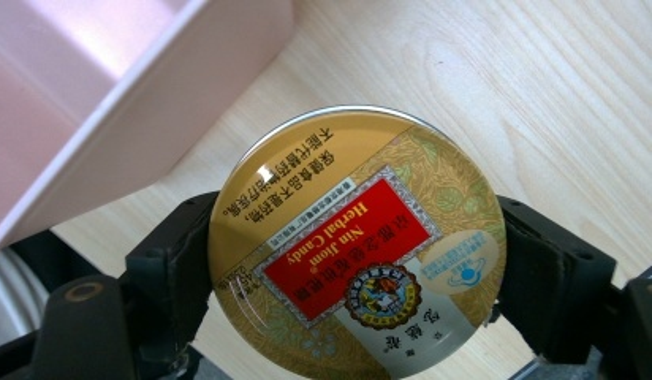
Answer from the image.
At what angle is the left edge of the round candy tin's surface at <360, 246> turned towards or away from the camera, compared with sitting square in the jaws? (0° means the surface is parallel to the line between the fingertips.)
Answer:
away by 3°
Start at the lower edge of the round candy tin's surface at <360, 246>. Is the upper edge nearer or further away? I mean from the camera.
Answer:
nearer
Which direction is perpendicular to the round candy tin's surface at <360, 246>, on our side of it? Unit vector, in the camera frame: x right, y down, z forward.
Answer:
(-0.02, 0.23, -0.97)
